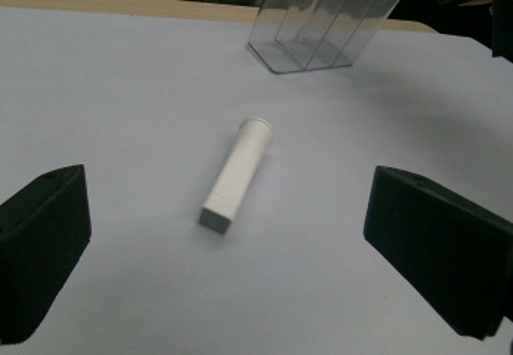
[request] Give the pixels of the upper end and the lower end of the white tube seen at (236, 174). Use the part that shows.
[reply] (263, 120) and (210, 228)
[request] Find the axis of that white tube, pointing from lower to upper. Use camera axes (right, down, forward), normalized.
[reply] (0.29, -0.69, 0.67)
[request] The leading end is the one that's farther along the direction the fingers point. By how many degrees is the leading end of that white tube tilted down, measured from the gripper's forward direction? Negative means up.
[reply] -31
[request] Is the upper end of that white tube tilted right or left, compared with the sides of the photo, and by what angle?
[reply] 26° right
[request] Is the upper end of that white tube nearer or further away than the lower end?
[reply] further away
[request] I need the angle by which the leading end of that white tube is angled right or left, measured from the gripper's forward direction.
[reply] 26° right
